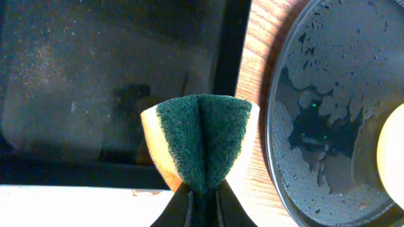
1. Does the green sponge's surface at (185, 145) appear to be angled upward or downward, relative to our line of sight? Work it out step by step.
Normal (right, down, forward): x=0.03, y=-0.38, z=-0.93
Result: Upward
